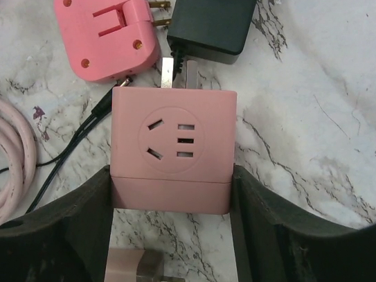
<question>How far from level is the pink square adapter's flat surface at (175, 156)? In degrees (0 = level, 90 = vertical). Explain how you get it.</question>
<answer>Normal (right, down, forward): [-0.02, 0.07, -1.00]
Up: [-0.07, 0.07, -1.00]
Result: 2°</answer>
